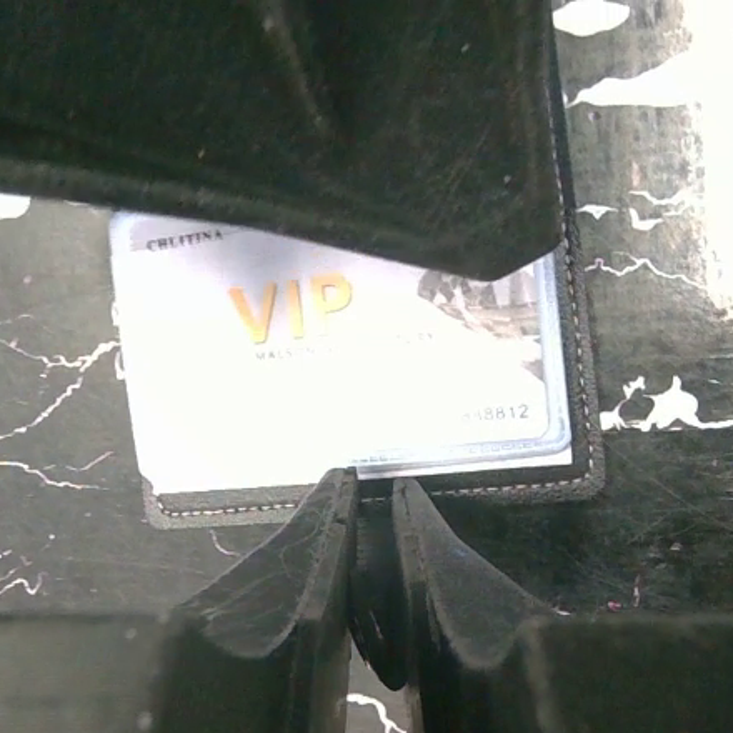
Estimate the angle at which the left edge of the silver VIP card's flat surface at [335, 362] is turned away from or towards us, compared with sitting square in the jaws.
15° away
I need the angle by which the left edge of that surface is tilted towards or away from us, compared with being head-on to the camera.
19° away
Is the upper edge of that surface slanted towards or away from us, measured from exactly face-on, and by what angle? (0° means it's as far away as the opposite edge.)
6° towards
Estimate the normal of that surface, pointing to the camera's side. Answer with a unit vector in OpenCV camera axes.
(-0.28, 0.10, -0.95)
